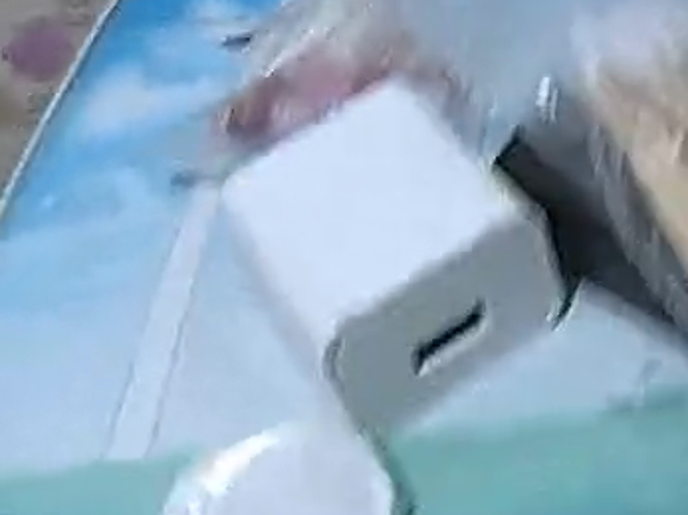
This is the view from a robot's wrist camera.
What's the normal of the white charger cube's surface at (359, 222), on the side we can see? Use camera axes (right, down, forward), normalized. (-0.35, -0.64, -0.68)
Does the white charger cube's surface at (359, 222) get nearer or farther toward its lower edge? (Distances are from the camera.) Nearer
